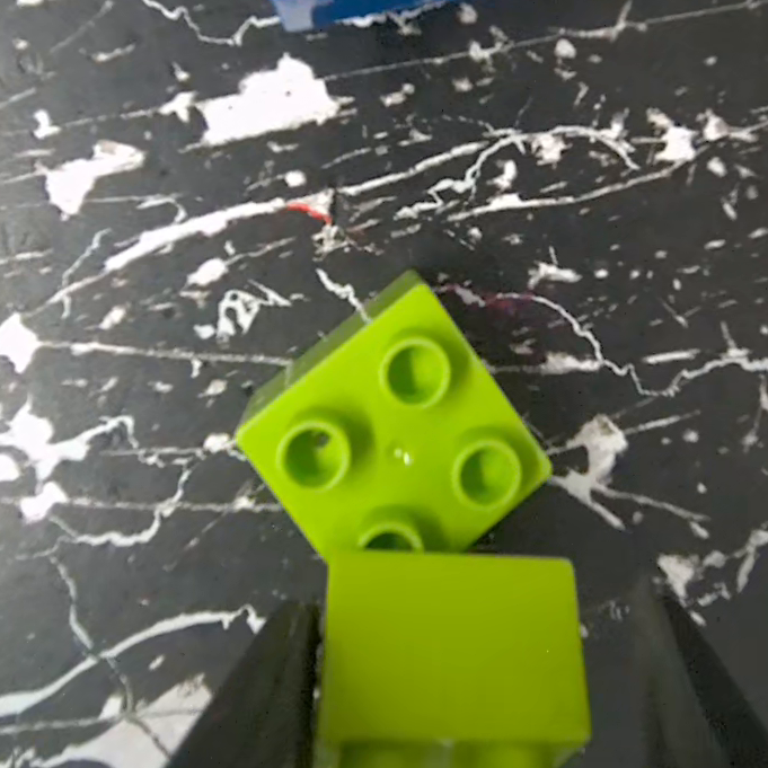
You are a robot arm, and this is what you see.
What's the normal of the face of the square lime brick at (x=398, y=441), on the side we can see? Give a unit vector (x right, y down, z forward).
(0.02, 0.19, -0.98)
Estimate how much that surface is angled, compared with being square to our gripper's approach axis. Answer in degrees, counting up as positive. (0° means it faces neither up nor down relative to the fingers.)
28
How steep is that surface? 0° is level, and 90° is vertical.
3°.
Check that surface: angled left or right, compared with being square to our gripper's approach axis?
Right.
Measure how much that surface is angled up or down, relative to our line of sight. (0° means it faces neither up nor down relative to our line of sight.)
15° down.
